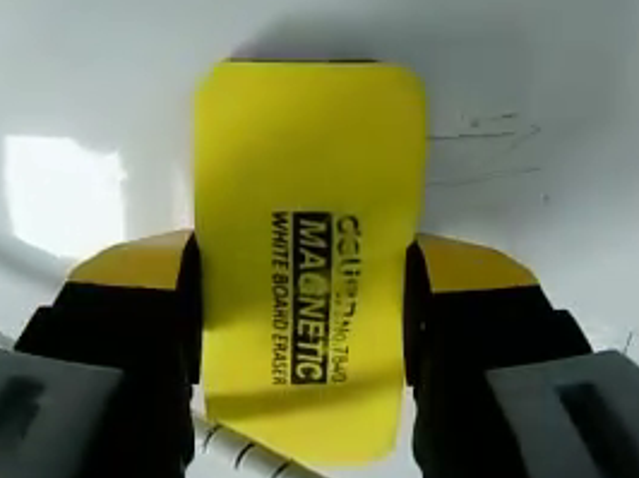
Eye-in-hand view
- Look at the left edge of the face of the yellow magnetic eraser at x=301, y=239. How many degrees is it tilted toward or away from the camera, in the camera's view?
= Toward by 2°.
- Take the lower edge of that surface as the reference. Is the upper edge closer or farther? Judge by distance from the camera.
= Closer.
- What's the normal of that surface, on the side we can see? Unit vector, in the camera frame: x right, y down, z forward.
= (0.07, 0.24, -0.97)
